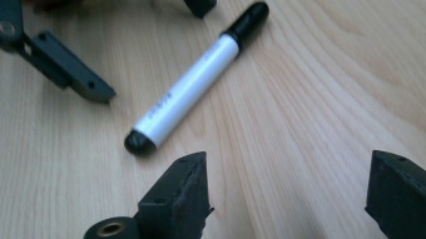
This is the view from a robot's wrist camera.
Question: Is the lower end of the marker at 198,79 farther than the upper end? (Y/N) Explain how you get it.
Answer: Ends: lower 132,153; upper 266,4
Axis, upper to lower (right, down, forward): [-0.55, 0.71, -0.45]
Result: N

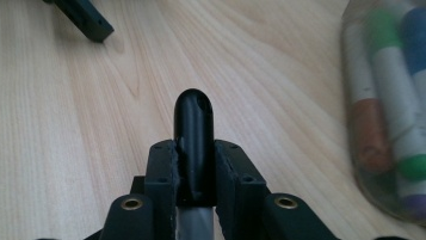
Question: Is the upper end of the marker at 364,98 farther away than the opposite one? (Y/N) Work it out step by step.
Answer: Ends: upper 351,22; lower 376,173
Axis, lower to upper (right, down, forward): [0.17, -0.77, 0.61]
Result: Y

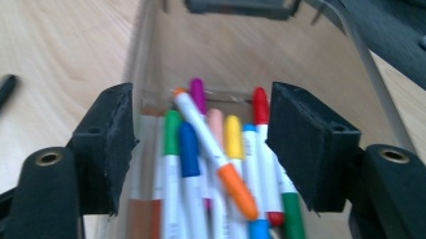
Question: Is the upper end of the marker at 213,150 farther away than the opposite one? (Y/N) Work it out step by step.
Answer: Ends: upper 176,89; lower 255,218
Axis, lower to upper (right, down, forward): [-0.52, -0.82, 0.23]
Result: Y

